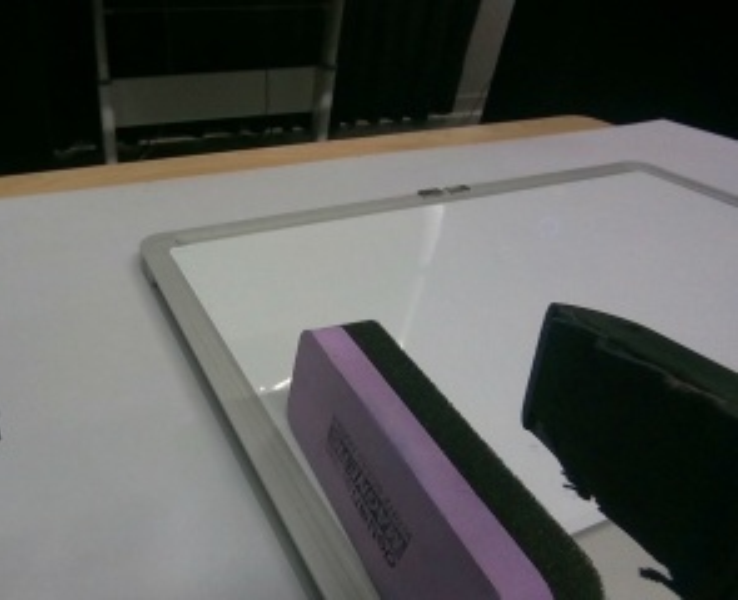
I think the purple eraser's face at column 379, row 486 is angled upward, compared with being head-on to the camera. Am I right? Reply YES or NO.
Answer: NO
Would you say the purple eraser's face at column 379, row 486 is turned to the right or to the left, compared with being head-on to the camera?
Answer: Left.
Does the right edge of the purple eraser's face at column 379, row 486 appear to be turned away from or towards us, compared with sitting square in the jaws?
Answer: Towards.
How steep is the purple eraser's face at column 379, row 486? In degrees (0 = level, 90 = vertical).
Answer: 84 degrees.
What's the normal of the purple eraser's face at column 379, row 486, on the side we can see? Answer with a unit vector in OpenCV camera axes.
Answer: x=-0.83, y=0.10, z=-0.56
